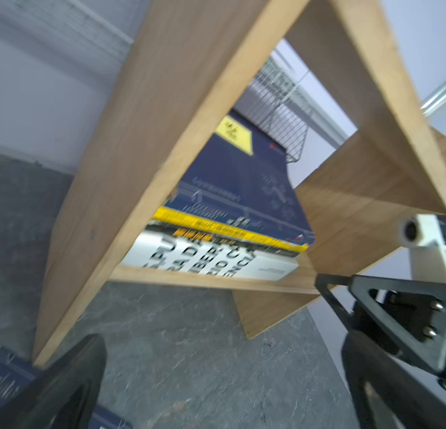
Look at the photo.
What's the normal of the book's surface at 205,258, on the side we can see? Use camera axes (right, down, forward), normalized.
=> [0.31, 0.76, -0.58]
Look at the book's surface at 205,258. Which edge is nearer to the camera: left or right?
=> left
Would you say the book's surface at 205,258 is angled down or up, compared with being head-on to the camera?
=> down
